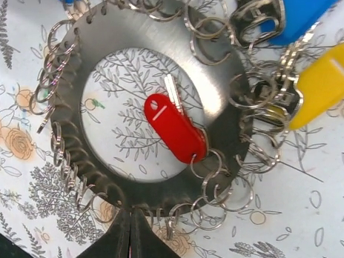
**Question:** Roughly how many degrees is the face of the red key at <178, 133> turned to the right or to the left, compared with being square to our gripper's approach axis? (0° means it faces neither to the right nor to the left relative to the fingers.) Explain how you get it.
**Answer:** Normal (right, down, forward): (-0.40, 0.27, -0.87)
Fingers: (-0.09, -0.65, 0.75)
Result: left by 32 deg

